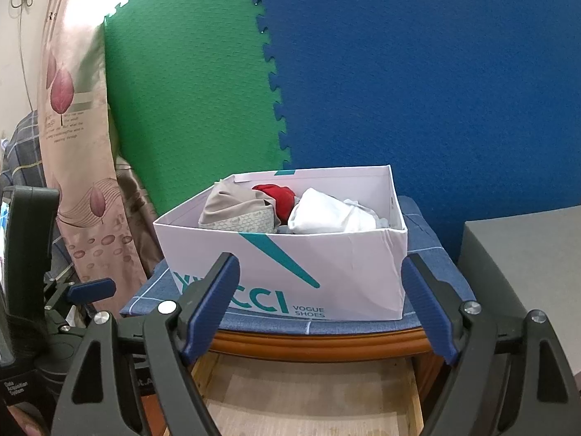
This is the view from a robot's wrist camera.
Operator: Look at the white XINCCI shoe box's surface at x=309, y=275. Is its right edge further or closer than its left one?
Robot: closer
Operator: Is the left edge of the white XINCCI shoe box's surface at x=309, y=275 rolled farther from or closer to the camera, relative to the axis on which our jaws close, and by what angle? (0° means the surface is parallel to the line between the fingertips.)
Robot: 11 degrees farther from the camera
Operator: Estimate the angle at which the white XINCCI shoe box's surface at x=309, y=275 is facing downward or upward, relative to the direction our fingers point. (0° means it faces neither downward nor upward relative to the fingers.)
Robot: 5 degrees downward
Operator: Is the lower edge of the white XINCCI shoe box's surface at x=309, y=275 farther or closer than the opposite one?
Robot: farther
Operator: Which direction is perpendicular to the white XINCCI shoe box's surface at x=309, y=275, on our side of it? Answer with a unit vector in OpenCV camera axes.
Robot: (-0.30, 0.44, -0.85)
